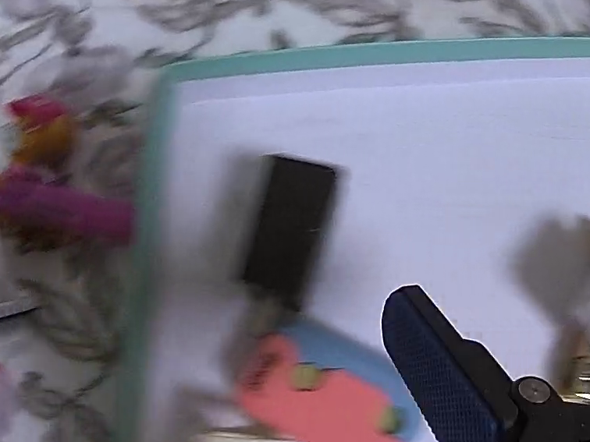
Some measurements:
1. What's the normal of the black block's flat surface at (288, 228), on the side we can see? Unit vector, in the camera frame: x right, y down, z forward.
x=-0.10, y=-0.28, z=-0.96
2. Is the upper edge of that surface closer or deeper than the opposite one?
deeper
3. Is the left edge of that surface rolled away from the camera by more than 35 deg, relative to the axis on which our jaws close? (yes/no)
no
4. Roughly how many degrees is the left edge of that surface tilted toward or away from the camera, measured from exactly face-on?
away by 7 deg
